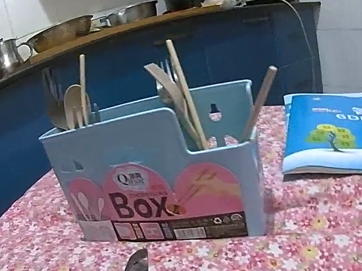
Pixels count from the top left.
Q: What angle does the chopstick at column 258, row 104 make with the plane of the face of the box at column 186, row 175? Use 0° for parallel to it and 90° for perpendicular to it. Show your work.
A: Ends: upper column 274, row 66; lower column 243, row 141
Axis, lower to upper (right, down, forward): x=0.13, y=-0.72, z=-0.68
Other normal: x=-0.23, y=0.32, z=-0.92
Result: 21°
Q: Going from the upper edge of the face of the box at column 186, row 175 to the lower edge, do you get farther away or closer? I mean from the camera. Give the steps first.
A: Normal (right, down, forward): x=-0.23, y=0.32, z=-0.92
Result: farther away
